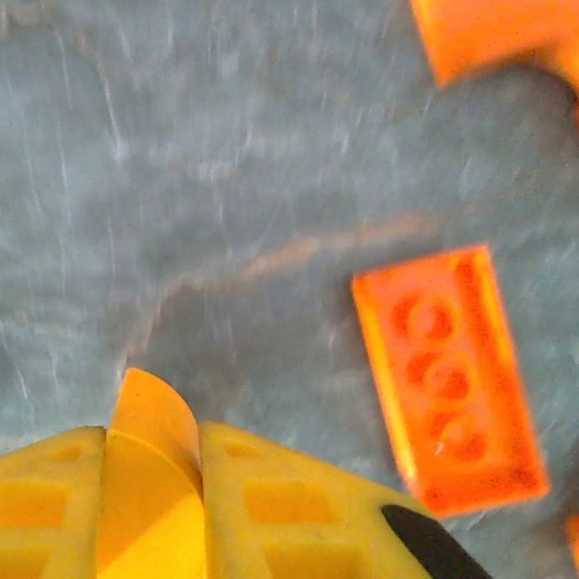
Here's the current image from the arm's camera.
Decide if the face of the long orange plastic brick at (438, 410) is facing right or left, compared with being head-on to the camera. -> Right.
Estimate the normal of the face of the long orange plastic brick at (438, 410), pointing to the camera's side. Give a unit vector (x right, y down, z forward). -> x=0.13, y=0.06, z=-0.99
